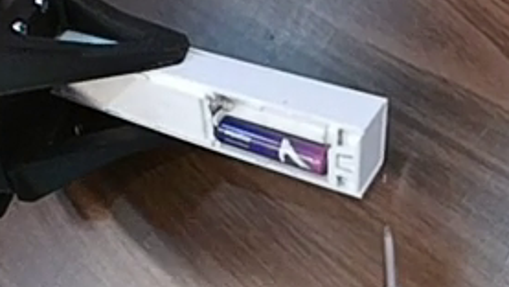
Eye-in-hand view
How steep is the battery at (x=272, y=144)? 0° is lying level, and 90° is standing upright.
0°
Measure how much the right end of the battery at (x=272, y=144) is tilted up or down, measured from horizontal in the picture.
18° down
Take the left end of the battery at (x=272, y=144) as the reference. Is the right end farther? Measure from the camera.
No
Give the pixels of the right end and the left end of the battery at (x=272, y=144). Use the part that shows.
(x=329, y=163) and (x=215, y=125)
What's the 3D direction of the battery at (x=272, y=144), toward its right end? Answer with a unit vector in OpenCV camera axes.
[0.86, 0.29, -0.43]
